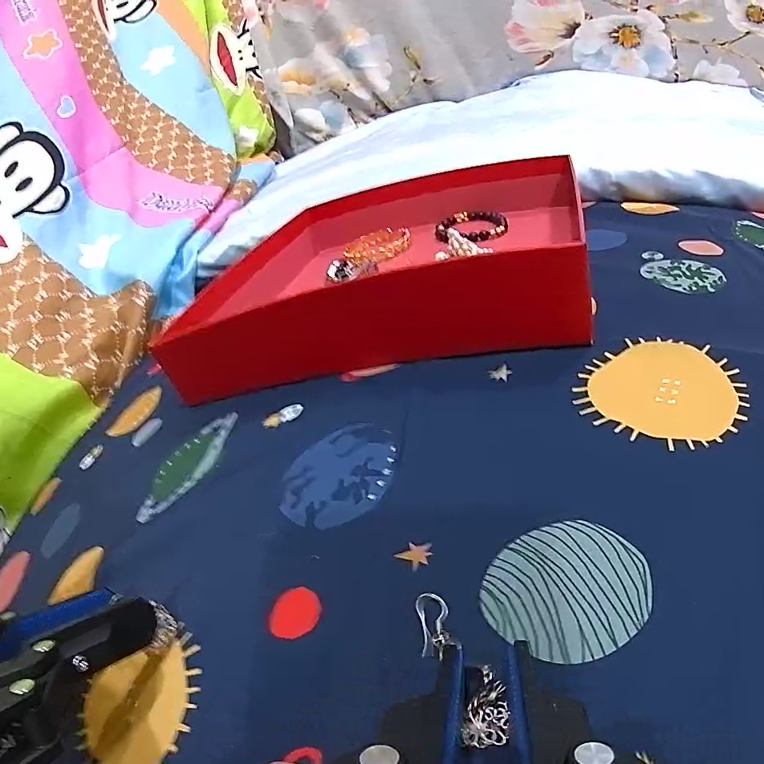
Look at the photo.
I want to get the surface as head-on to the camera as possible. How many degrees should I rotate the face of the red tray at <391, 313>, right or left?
Turn it right by 16 degrees.
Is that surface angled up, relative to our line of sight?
No.
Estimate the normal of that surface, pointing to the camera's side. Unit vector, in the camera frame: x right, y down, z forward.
x=-0.24, y=0.62, z=-0.75
